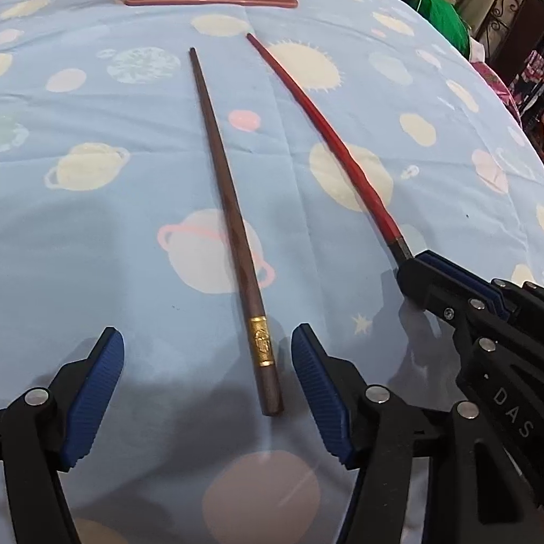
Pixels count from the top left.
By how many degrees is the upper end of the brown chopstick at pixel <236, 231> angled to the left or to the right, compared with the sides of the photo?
Left by 13 degrees
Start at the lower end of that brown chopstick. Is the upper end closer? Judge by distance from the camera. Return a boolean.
False
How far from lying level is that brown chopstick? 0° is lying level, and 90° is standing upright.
1 degree
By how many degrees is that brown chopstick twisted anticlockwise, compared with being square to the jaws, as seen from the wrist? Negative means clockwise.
12
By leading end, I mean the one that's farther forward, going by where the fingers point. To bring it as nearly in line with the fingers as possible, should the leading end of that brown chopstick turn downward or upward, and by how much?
Turn it down by 48 degrees
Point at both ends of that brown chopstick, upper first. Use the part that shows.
<191, 48> and <274, 415>
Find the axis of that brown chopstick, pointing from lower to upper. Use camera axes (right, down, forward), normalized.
[-0.23, -0.92, 0.33]
